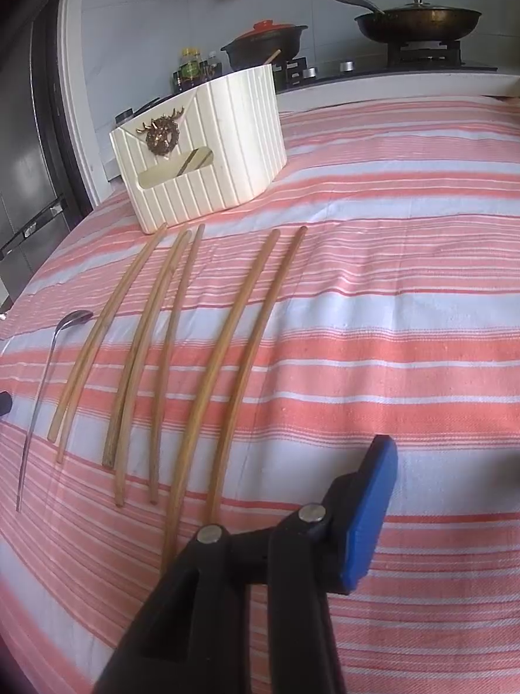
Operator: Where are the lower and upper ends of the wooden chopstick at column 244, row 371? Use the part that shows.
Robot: column 209, row 523 and column 304, row 225
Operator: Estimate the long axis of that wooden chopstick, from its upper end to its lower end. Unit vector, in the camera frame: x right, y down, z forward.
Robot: x=-0.27, y=0.75, z=-0.60
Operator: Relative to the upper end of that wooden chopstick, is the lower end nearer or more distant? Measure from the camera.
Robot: Nearer
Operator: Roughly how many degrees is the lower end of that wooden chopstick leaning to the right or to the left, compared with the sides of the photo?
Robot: 18 deg to the left
